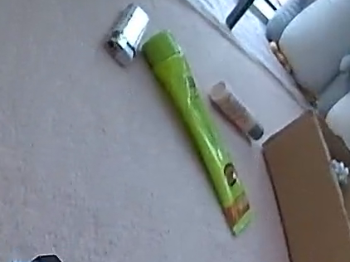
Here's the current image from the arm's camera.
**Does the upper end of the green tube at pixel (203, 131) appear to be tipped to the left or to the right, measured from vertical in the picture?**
left

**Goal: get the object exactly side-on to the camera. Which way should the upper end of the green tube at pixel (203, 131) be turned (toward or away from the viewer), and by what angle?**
0 deg

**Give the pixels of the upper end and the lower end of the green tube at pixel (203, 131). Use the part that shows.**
(152, 36) and (245, 229)

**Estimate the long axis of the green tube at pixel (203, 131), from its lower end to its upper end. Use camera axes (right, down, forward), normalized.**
x=-0.47, y=-0.88, z=0.03

